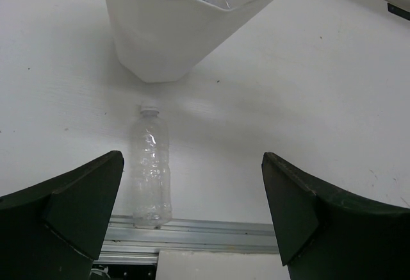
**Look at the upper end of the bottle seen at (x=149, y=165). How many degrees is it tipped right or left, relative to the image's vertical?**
1° left

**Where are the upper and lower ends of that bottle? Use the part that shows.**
(x=149, y=105) and (x=150, y=228)

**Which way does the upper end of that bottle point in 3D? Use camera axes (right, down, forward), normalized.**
(-0.05, -0.99, 0.12)

